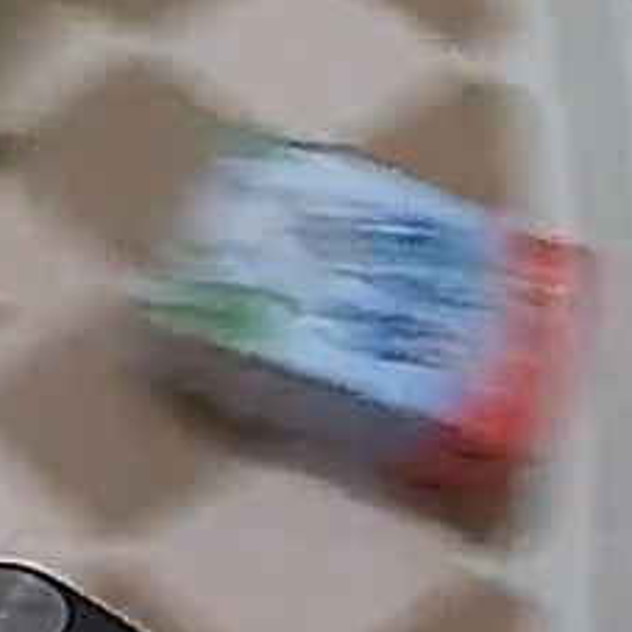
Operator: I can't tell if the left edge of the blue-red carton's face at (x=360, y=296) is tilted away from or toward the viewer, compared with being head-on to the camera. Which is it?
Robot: Toward
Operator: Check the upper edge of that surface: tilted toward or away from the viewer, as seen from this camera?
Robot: Away
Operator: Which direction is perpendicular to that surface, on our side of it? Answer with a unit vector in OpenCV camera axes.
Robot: x=0.26, y=-0.34, z=-0.90
